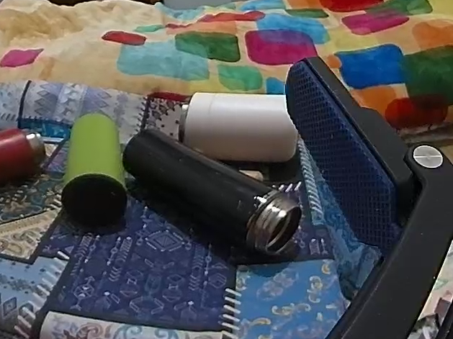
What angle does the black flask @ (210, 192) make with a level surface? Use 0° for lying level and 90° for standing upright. 1°
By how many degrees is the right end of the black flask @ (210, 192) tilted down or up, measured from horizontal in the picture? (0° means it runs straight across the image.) 29° down
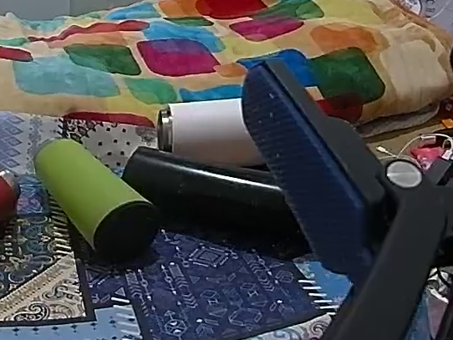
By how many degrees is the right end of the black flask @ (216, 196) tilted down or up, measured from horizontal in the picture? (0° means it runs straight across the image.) 18° down
